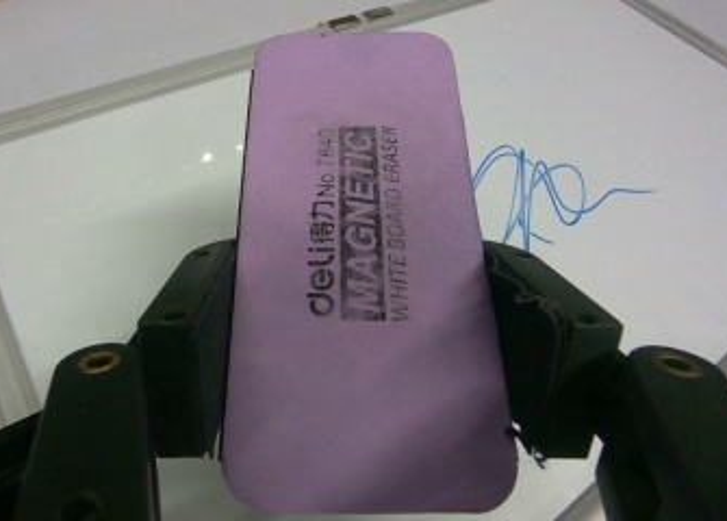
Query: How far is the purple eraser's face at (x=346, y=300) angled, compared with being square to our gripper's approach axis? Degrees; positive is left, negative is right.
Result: -1
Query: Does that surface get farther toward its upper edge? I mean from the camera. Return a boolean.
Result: True
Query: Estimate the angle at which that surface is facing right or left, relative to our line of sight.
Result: 5° right
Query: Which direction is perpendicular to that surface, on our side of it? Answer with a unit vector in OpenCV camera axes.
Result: x=0.12, y=-0.39, z=-0.91
